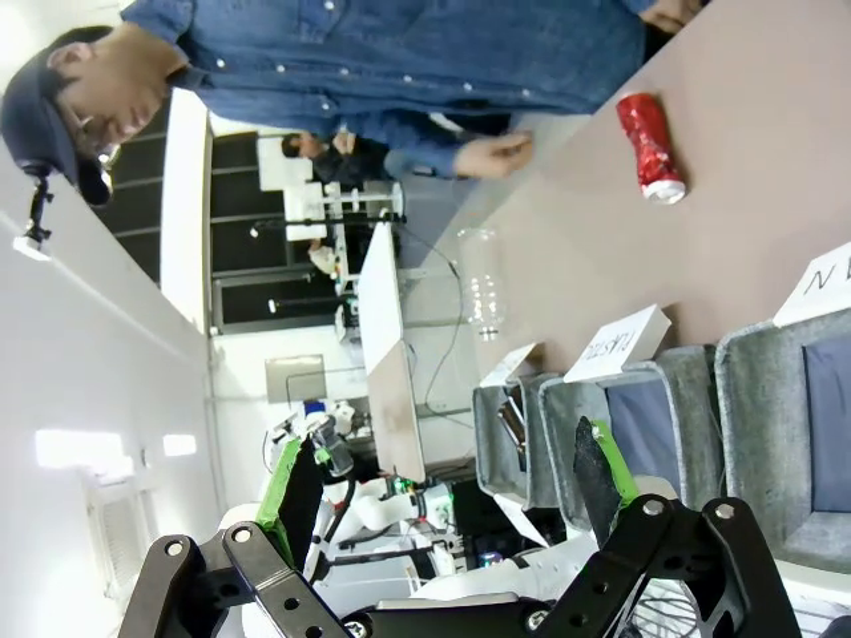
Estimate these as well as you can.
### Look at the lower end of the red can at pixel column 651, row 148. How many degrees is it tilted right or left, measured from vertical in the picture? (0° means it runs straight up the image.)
Right by 16°.

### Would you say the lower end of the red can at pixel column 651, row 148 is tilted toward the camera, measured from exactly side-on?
Yes.

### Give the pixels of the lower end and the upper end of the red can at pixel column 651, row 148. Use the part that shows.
column 666, row 205 and column 634, row 93

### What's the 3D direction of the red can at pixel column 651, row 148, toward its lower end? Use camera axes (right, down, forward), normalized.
(0.13, 0.99, -0.10)

